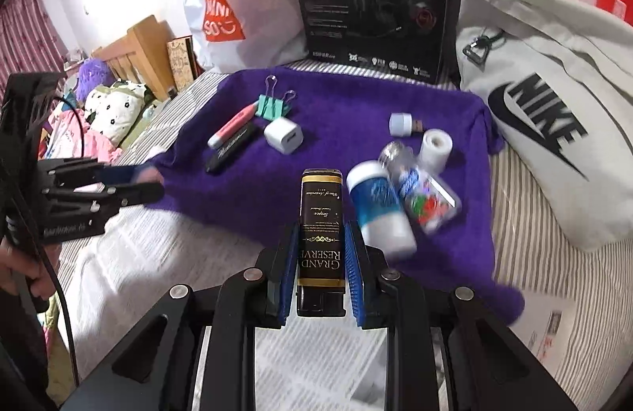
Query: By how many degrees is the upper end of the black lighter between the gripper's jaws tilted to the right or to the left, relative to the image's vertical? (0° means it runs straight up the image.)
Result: 0 degrees.
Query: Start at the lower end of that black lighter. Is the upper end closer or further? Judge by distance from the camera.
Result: Further.
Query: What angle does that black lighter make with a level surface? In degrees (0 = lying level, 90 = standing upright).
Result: 11 degrees.
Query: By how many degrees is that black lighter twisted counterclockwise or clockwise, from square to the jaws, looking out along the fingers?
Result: 0 degrees.
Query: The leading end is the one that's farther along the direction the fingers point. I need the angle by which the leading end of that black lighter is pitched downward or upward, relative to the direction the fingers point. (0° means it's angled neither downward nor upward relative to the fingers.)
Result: 48 degrees up.
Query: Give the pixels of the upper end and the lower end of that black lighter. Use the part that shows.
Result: column 321, row 169 and column 321, row 317
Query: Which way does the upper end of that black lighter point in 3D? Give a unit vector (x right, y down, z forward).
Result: (0.01, -0.95, 0.30)
